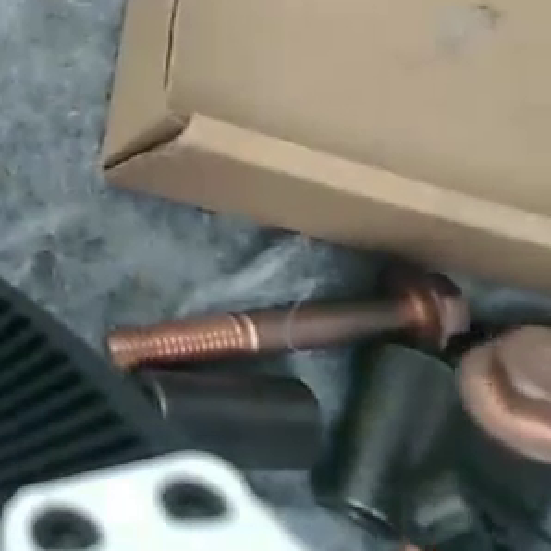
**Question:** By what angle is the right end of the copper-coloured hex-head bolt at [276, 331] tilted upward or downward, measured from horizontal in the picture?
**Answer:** Up by 8°

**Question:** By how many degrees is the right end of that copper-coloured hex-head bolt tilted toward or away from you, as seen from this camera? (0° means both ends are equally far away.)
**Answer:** Away by 25°

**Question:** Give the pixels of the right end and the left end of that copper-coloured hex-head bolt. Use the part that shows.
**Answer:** [466, 303] and [109, 356]

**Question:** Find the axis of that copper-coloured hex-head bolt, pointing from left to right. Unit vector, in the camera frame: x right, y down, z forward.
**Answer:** (0.89, -0.16, 0.43)

